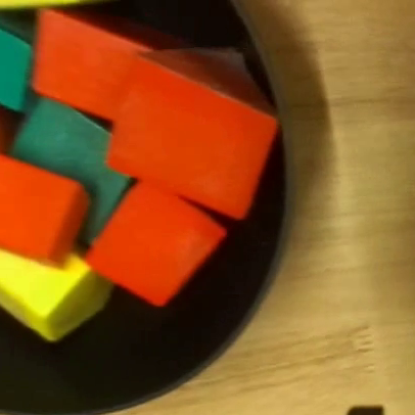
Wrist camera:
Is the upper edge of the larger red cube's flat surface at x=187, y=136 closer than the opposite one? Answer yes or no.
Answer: Yes
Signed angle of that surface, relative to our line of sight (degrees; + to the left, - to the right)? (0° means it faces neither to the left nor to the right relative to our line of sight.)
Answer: 17
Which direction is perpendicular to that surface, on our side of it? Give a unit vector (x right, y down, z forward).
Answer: x=-0.25, y=0.43, z=-0.87
